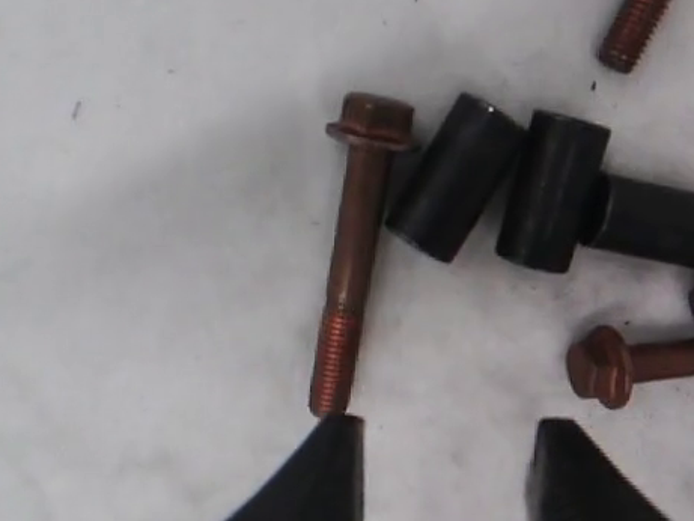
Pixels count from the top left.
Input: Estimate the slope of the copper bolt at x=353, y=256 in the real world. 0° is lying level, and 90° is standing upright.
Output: 5°
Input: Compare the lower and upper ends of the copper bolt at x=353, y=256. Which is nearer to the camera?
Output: The upper end
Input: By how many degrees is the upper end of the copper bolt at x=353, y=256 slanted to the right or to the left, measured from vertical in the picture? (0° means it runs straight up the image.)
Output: 9° to the right
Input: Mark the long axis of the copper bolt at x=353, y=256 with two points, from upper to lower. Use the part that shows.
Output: x=377, y=95 and x=328, y=417
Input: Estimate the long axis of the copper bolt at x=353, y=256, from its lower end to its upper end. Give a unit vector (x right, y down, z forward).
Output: (0.14, -0.94, -0.30)
